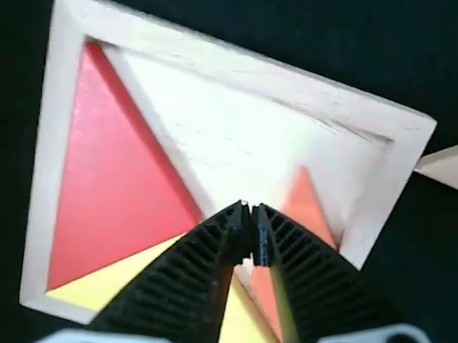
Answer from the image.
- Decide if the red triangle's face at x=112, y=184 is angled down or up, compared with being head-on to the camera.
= Down.
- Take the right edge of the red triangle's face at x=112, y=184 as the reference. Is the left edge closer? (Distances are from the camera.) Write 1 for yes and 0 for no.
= 0
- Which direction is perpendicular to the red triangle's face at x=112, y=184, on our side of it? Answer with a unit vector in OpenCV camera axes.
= x=-0.21, y=0.35, z=-0.91
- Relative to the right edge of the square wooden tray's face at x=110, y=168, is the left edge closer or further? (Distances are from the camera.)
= Further.
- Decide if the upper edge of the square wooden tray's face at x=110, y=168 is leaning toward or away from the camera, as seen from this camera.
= Toward.
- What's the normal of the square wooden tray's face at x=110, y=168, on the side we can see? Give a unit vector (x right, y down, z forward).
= x=-0.17, y=0.36, z=-0.92
